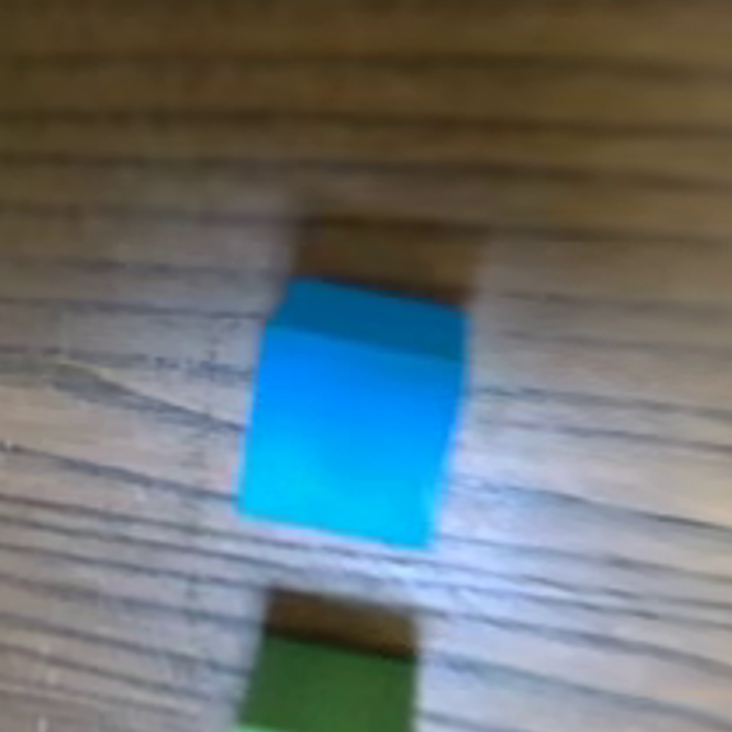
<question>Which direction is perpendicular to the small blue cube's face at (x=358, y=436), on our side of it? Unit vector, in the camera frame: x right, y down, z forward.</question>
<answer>[-0.10, 0.12, -0.99]</answer>
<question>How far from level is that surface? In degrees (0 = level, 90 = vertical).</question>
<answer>8 degrees</answer>
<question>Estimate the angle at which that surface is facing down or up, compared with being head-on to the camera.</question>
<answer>11 degrees down</answer>
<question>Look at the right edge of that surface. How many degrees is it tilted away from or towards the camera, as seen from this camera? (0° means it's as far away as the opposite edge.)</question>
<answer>6 degrees towards</answer>
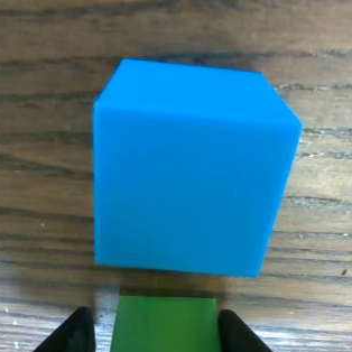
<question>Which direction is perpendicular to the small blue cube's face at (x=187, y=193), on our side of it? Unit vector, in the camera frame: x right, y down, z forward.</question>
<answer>[-0.02, 0.43, -0.90]</answer>
